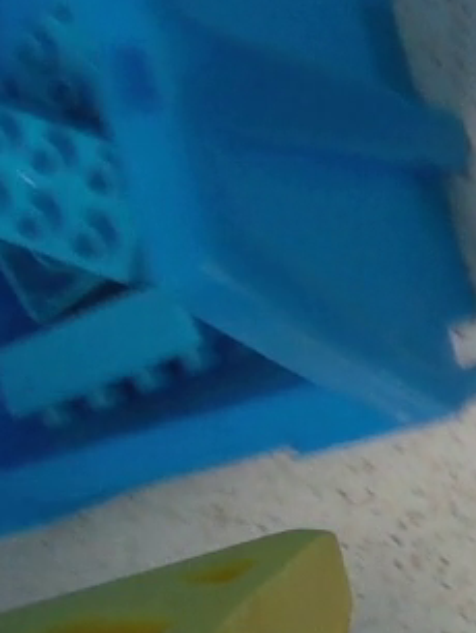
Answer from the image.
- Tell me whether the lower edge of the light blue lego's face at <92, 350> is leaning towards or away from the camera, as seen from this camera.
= away
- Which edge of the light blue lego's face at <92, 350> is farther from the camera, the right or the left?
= left
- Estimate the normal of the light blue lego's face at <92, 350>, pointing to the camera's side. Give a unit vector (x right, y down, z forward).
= [-0.60, 0.10, -0.79]
